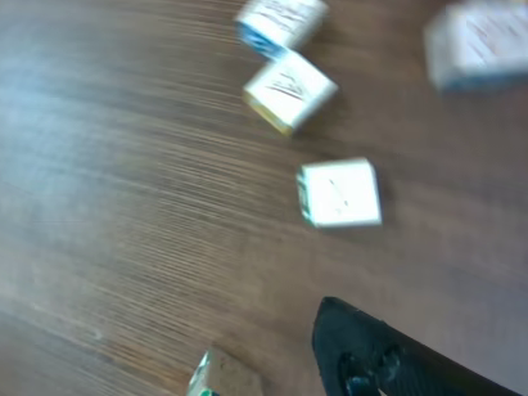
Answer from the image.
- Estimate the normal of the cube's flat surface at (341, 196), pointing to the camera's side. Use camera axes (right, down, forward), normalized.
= x=0.10, y=-0.03, z=-0.99
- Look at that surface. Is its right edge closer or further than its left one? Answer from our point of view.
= Further
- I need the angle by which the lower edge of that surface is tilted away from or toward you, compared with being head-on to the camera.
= 2 degrees toward me
